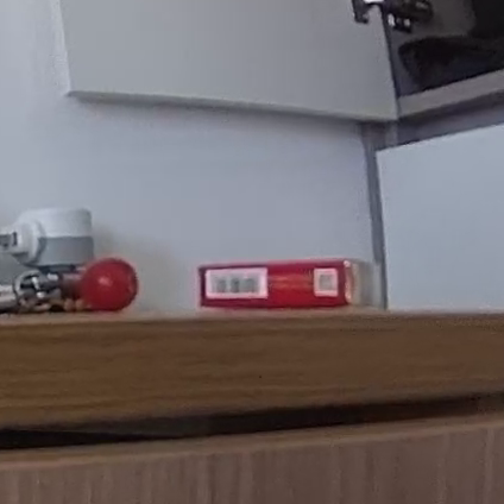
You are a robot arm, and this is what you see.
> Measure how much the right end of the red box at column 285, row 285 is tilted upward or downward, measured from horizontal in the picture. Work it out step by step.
Ends: right column 371, row 282; left column 198, row 288
Result: 2 degrees up
